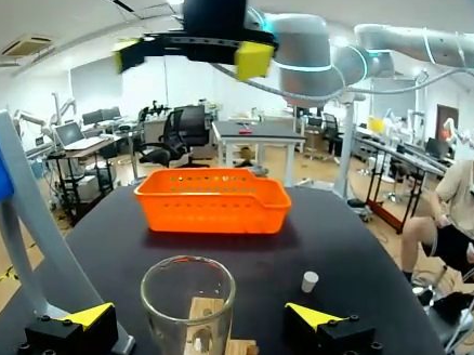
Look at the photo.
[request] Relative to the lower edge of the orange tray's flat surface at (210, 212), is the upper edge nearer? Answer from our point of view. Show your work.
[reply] Normal (right, down, forward): [0.02, 0.50, -0.87]
Result: yes
